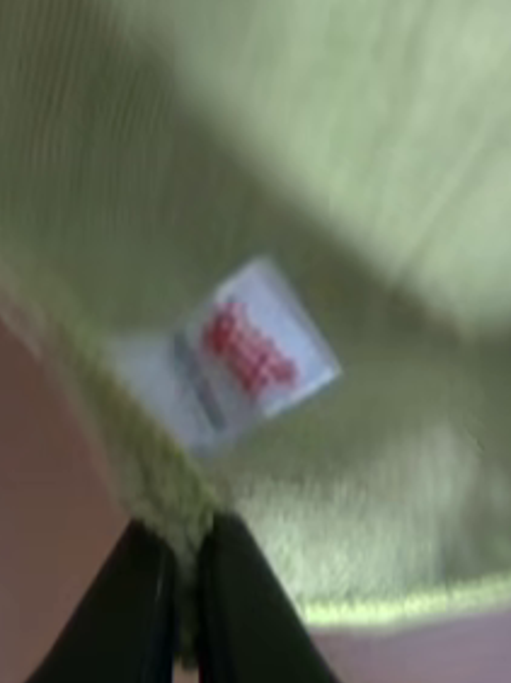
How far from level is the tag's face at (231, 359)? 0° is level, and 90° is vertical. 8°.
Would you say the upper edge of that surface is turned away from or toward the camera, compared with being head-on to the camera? Toward.
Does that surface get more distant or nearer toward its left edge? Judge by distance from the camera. Nearer.
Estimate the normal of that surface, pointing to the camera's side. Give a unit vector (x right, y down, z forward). [0.64, 0.18, -0.75]
